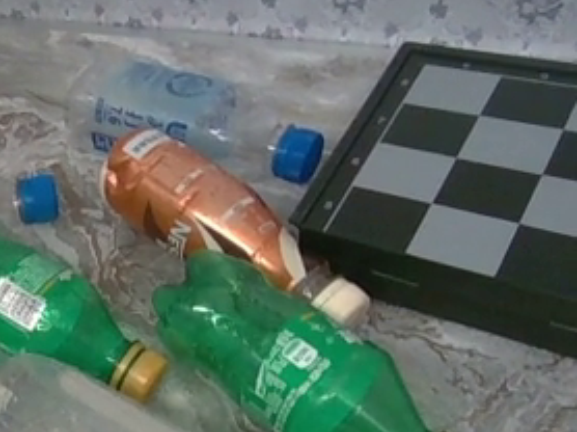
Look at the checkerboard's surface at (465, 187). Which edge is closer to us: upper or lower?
The lower edge.
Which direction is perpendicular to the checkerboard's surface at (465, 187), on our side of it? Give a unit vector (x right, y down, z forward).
[0.05, -0.73, -0.69]
